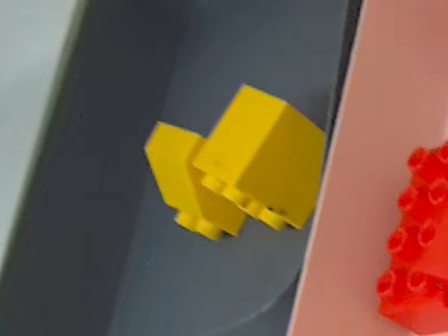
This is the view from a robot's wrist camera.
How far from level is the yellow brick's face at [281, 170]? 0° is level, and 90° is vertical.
88°
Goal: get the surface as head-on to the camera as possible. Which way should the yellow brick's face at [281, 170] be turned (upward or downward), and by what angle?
turn it 13° upward
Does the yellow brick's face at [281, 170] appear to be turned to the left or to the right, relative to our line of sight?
to the right
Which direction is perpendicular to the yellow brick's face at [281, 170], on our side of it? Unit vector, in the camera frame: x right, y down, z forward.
[0.41, 0.20, -0.89]
